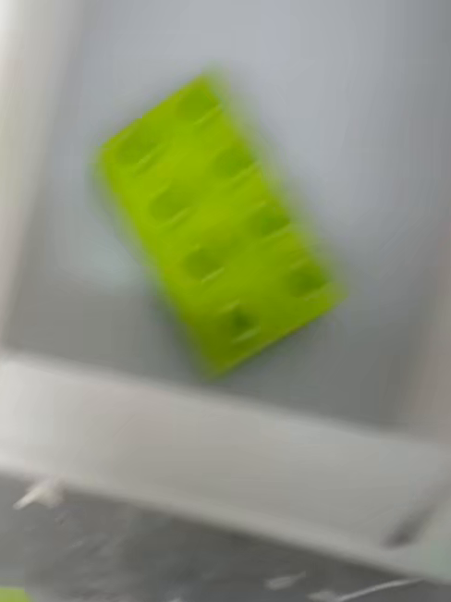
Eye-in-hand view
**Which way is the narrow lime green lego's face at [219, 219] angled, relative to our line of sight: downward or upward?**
up

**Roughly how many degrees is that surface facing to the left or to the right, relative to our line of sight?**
13 degrees right

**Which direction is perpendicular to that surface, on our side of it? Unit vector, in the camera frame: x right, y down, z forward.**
[0.24, -0.31, -0.92]

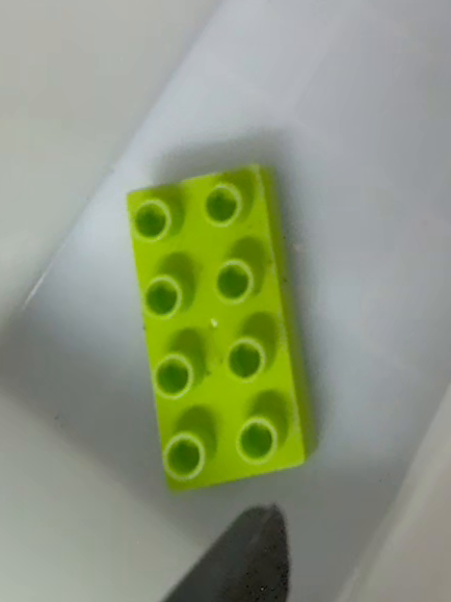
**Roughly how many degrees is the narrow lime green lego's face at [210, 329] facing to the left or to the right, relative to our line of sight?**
22 degrees left

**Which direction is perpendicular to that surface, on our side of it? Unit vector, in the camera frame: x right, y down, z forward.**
[-0.36, 0.08, -0.93]

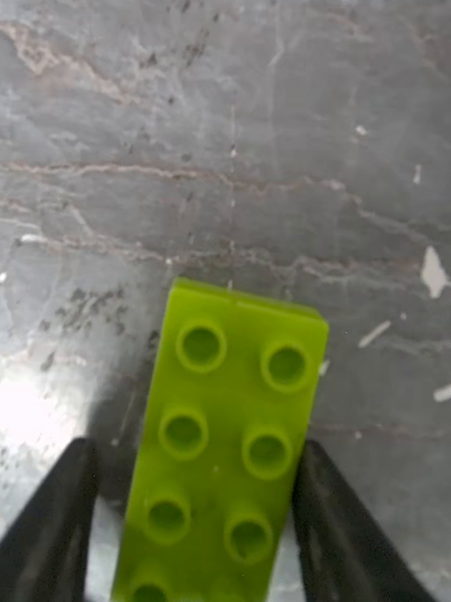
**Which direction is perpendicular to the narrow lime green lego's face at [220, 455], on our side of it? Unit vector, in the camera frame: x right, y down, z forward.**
[0.03, 0.25, -0.97]

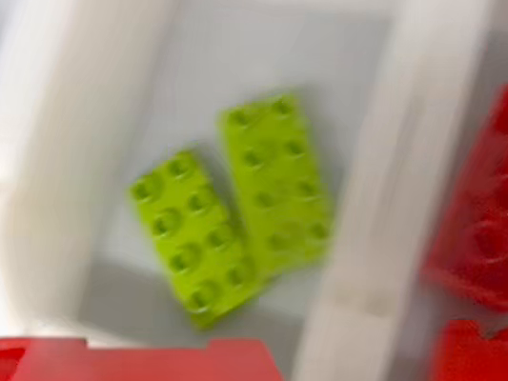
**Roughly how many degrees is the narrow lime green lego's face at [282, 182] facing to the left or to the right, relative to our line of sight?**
2 degrees left

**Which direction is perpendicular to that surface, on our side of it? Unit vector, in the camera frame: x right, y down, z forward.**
[-0.07, -0.29, -0.95]

